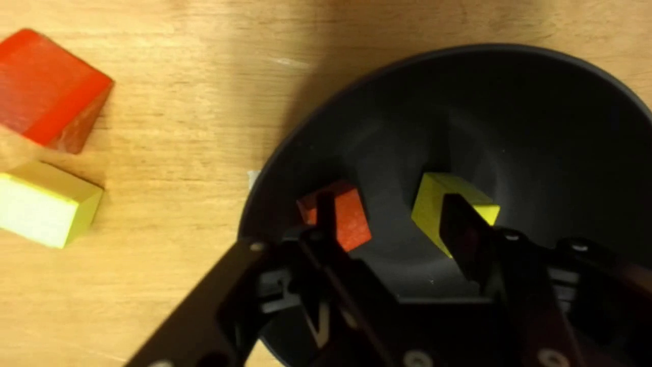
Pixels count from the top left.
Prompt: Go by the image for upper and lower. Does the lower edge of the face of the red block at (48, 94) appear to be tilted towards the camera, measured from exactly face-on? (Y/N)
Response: Y

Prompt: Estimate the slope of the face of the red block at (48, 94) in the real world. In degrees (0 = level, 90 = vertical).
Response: 61°

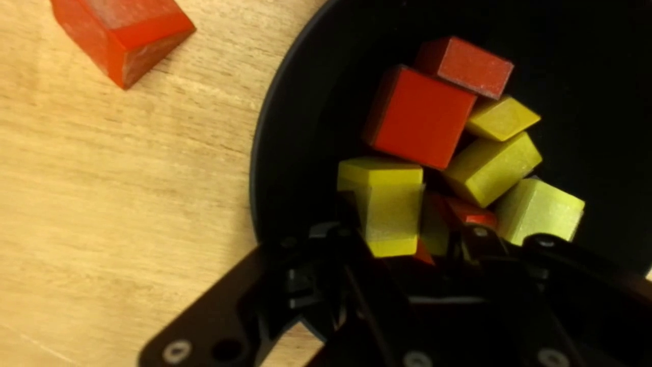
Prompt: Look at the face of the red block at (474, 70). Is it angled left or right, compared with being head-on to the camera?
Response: right

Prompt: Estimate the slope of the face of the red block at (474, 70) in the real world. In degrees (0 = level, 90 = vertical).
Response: 3°

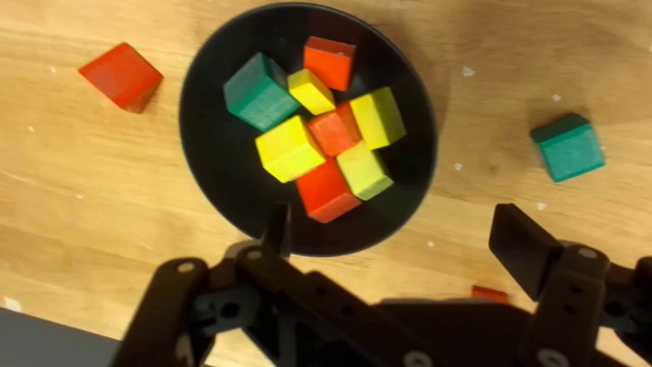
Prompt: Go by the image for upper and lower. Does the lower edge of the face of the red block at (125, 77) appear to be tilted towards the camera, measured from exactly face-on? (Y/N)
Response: Y

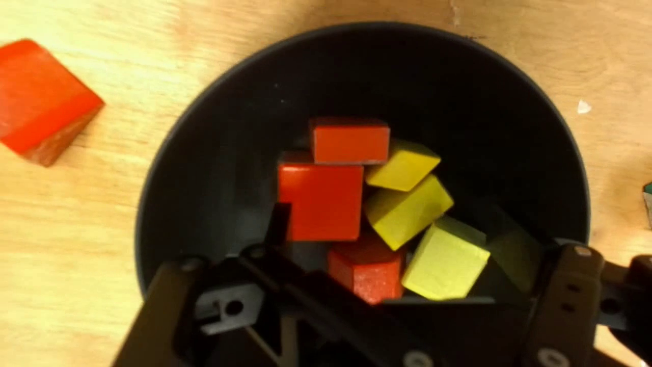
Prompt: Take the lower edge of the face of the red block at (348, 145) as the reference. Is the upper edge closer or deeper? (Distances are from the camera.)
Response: closer

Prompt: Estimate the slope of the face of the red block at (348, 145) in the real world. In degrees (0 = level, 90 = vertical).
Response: 6°

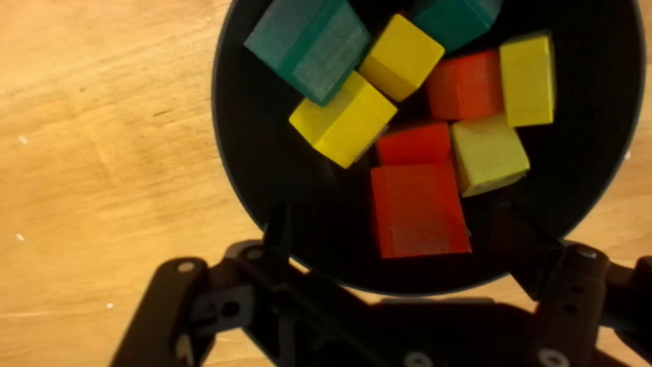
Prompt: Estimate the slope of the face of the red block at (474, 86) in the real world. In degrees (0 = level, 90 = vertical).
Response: 7°

